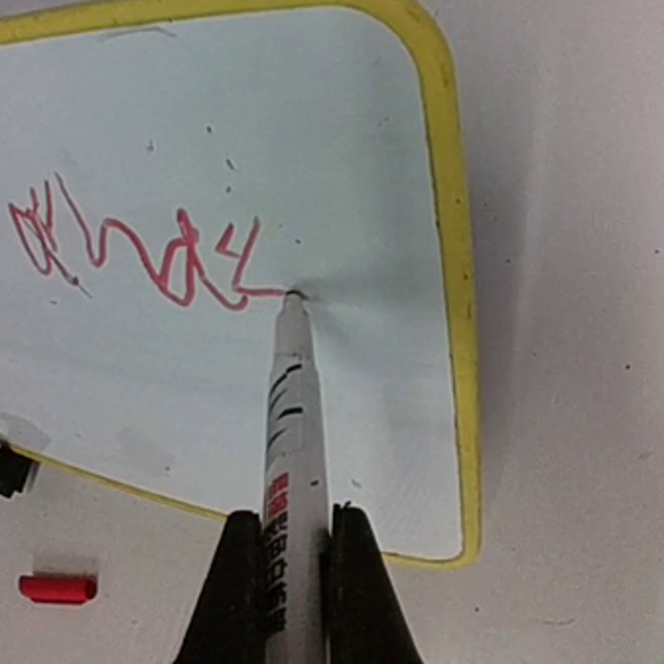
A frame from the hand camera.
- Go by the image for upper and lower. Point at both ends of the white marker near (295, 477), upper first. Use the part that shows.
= (295, 292) and (295, 663)
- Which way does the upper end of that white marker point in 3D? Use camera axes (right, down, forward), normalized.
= [-0.05, -0.46, 0.89]
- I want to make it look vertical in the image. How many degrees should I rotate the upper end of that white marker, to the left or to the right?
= 0°
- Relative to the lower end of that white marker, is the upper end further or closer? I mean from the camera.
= further
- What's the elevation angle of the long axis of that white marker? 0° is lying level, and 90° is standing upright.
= 41°
